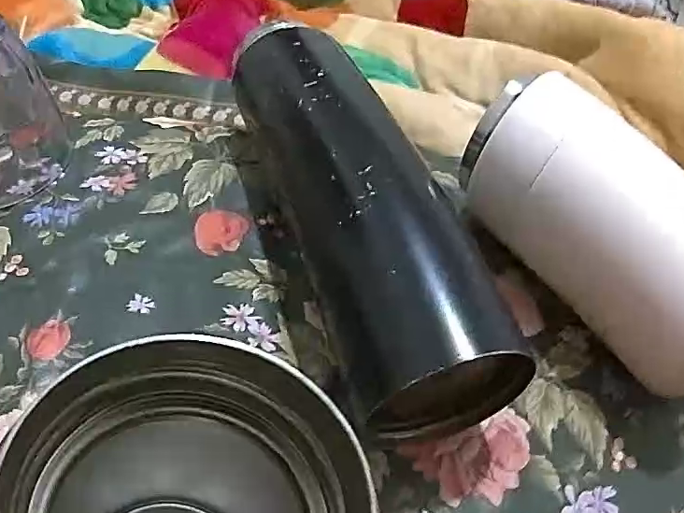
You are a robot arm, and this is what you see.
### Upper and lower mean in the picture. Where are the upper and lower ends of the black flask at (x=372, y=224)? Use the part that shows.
(x=258, y=30) and (x=464, y=429)

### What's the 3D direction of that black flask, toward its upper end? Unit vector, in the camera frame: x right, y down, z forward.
(-0.33, -0.74, 0.58)

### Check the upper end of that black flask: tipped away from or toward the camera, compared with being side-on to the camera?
away

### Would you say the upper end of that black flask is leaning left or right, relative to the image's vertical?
left

